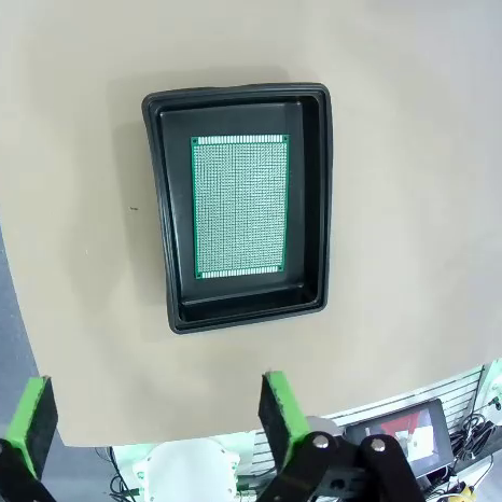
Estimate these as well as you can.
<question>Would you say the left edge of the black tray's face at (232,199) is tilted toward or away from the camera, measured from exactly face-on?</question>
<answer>toward</answer>
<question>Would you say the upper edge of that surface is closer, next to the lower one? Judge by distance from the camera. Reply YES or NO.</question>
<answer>YES</answer>
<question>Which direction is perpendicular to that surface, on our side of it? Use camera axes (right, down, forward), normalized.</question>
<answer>(0.27, 0.37, -0.89)</answer>
